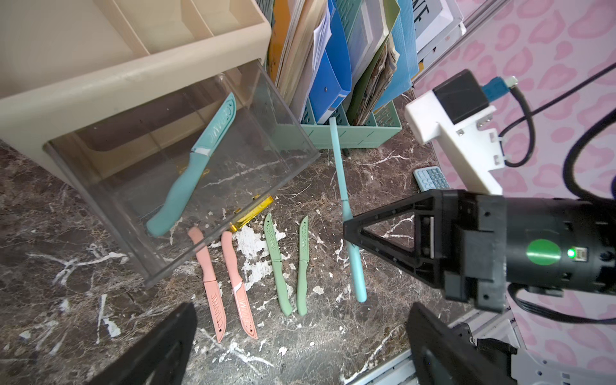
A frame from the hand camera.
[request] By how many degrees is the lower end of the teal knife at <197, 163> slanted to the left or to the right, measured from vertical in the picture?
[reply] To the left by 29 deg.
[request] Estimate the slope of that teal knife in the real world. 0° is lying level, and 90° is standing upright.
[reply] 2 deg.
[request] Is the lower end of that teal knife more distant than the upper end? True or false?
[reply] False.
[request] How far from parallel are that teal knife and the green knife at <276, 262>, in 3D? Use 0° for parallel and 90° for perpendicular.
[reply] 32 deg.
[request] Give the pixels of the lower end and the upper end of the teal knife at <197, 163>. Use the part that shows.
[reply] <156, 236> and <235, 95>
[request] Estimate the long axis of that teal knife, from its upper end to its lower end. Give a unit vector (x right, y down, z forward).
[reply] [-0.25, 0.86, -0.45]
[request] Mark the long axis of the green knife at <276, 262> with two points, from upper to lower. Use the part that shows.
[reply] <266, 214> and <286, 316>
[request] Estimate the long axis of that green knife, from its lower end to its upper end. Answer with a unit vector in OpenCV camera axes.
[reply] [-0.25, -0.93, 0.25]
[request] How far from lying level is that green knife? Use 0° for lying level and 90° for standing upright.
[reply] 3 deg.
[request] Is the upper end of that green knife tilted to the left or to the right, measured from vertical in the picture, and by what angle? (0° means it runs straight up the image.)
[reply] To the left by 11 deg.
